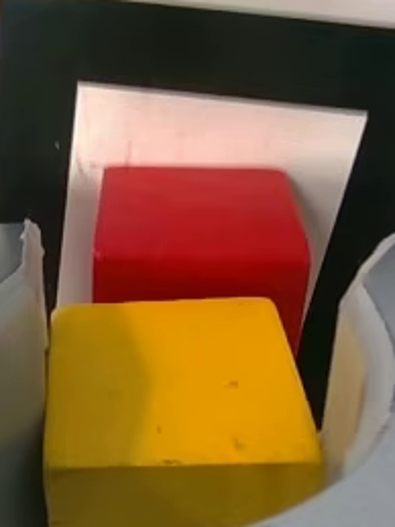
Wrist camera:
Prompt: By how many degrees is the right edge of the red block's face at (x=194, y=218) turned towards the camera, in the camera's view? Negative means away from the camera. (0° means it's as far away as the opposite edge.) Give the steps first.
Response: Normal (right, down, forward): x=0.07, y=-0.84, z=-0.54
Result: -7

